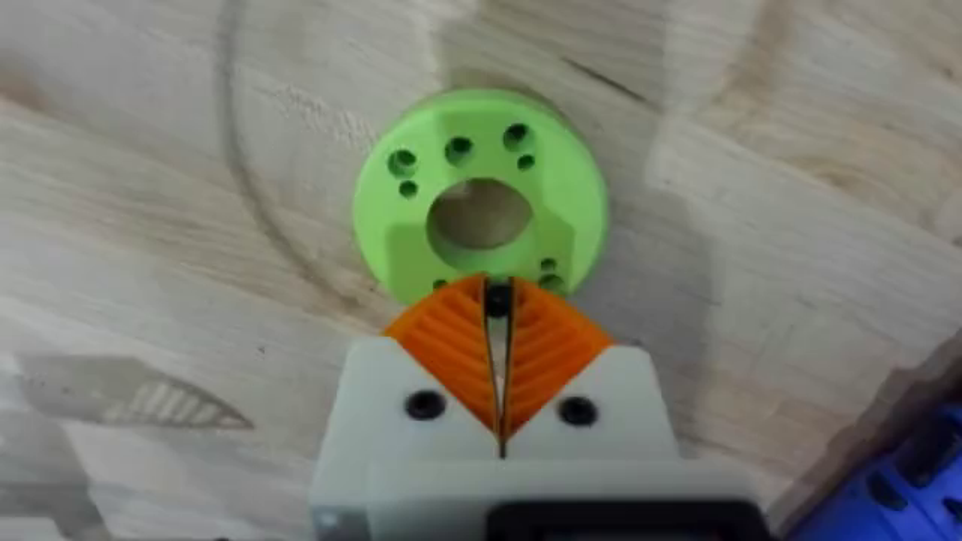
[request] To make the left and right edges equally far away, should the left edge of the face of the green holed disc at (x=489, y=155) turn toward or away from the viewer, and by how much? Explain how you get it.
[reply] Normal (right, down, forward): x=-0.02, y=0.51, z=-0.86
Result: 0°
